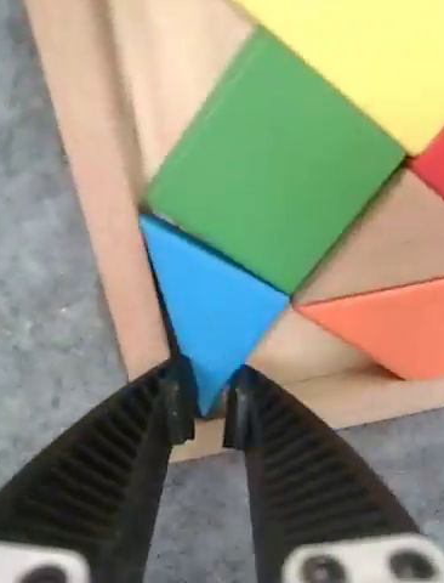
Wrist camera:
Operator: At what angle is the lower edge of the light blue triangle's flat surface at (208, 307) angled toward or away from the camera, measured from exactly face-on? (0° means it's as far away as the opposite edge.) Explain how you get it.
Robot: Normal (right, down, forward): (0.05, 0.50, -0.87)
Result: Away by 31 deg.
